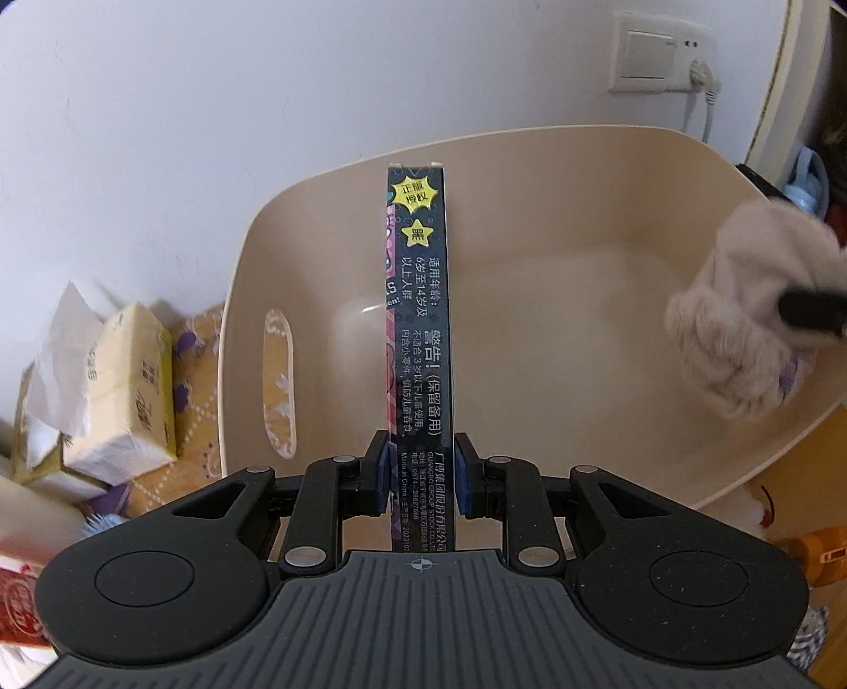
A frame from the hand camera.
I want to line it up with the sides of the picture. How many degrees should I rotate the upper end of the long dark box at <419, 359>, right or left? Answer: Turn it 1° right
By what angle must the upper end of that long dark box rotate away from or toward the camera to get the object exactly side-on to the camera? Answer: Turn it 7° toward the camera
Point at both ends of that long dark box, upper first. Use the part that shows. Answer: <415, 165> and <423, 552>
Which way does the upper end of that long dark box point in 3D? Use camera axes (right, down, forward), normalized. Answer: x=-0.02, y=-0.99, z=0.13
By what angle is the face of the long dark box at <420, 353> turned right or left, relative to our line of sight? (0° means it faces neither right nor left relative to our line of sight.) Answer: 1° right
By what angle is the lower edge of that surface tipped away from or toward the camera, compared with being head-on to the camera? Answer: 6° toward
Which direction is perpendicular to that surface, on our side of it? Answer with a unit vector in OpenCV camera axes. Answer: x=0.03, y=-0.13, z=-0.99
